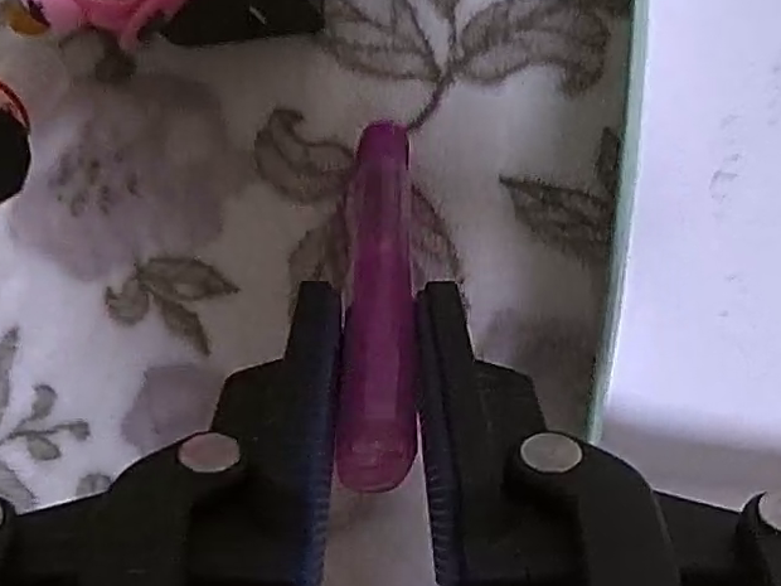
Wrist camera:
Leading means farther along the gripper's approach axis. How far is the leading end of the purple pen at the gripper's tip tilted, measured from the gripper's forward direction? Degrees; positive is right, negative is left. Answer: 1
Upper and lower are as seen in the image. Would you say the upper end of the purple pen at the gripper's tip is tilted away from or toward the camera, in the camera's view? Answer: Away
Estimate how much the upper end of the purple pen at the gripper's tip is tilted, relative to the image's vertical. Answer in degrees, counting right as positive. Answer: 1
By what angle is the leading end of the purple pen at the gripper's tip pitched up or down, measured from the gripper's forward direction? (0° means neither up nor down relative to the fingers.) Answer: Up by 13°
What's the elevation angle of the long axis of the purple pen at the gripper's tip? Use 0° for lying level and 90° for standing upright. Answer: 44°
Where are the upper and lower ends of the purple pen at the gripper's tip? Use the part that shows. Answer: (382, 120) and (378, 493)
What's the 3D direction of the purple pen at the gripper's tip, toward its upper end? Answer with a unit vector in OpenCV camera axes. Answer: [0.00, -0.66, 0.75]
